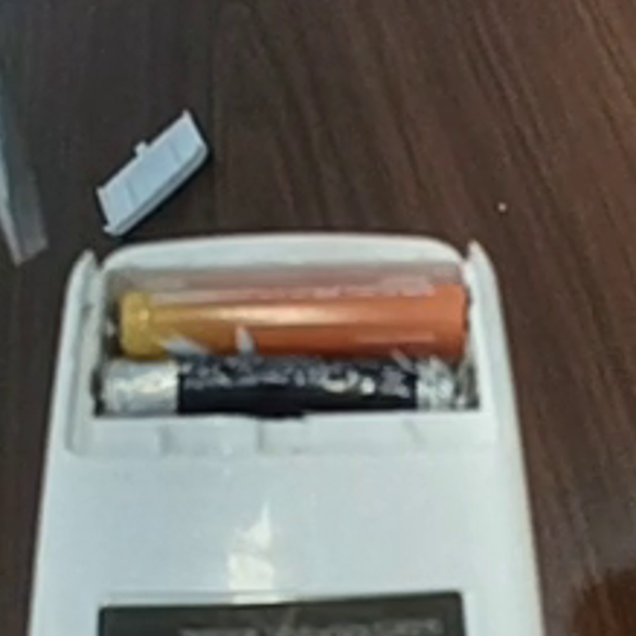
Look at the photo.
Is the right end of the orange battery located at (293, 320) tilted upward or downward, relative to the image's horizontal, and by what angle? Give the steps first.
Ends: right (466, 319); left (120, 322)
Result: 1° up
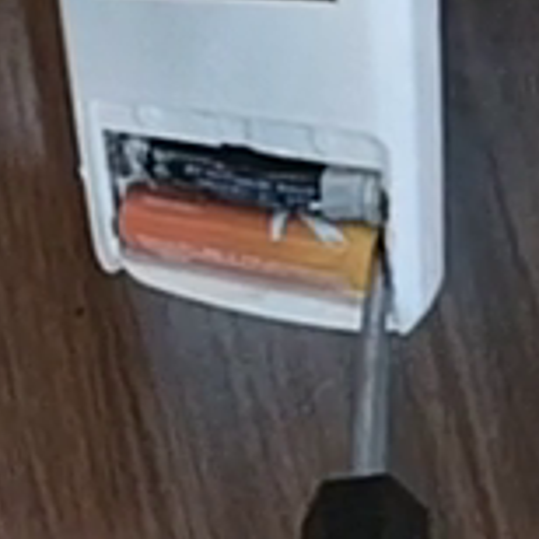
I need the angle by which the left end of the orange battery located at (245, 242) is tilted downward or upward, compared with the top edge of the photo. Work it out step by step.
Ends: left (117, 216); right (373, 266)
Result: 11° up
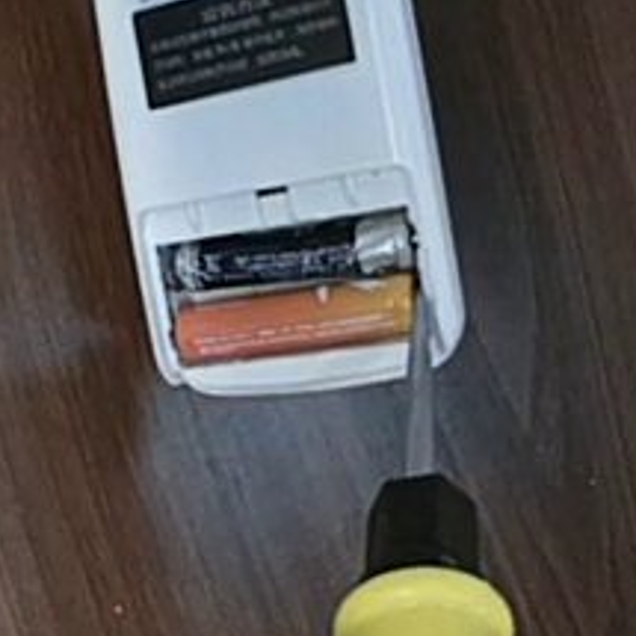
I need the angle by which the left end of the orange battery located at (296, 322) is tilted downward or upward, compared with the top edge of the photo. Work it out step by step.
Ends: left (177, 338); right (416, 305)
Result: 8° down
